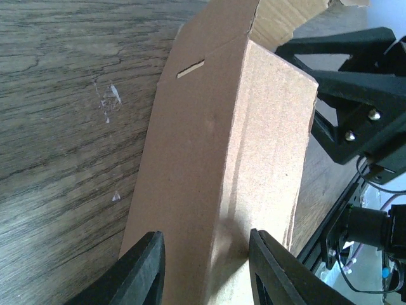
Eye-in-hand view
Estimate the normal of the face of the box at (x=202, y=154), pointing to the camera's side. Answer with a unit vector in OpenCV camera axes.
[-0.81, -0.23, -0.54]
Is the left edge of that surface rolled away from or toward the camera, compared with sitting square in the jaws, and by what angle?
Away from the camera by 53°
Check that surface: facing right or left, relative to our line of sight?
Left
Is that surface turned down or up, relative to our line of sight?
Up
